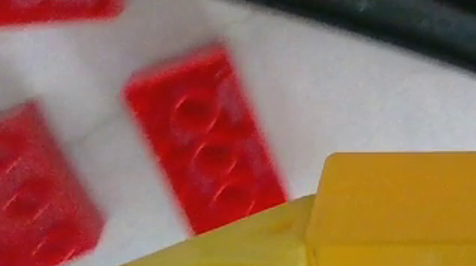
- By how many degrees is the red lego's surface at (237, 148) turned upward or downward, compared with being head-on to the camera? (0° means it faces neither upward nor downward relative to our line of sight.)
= down by 20 degrees
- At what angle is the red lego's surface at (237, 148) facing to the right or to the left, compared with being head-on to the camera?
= right by 5 degrees
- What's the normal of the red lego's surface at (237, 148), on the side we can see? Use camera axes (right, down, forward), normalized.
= x=0.07, y=0.32, z=-0.94
